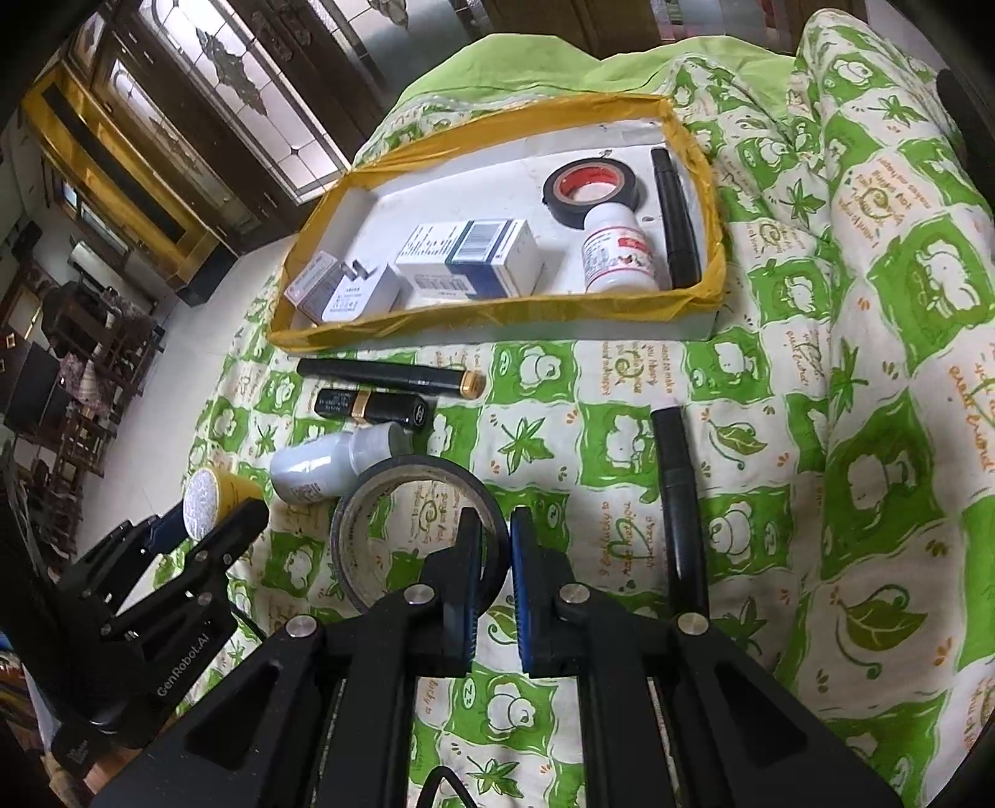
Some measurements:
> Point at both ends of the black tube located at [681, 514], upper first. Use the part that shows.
[665, 407] and [688, 620]
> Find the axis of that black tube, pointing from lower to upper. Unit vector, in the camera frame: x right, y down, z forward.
x=0.00, y=-0.89, z=0.45
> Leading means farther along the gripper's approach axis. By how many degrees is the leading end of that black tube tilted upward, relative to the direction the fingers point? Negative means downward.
51
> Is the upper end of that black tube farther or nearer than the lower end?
farther
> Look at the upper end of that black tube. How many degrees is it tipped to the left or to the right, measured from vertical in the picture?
6° left
